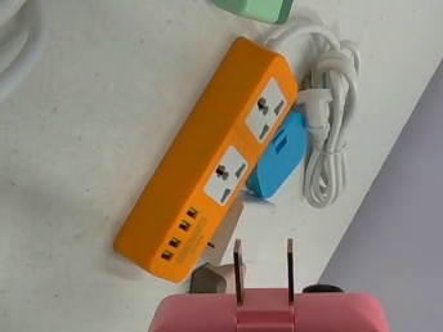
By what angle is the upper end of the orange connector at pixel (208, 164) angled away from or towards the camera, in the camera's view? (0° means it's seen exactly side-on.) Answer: away from the camera by 8°
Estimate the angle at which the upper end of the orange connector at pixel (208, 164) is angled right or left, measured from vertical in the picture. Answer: right by 31°
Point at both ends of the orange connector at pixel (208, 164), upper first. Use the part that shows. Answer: (277, 52) and (145, 269)
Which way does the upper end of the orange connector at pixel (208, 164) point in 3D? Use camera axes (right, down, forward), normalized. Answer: (0.53, -0.84, 0.15)
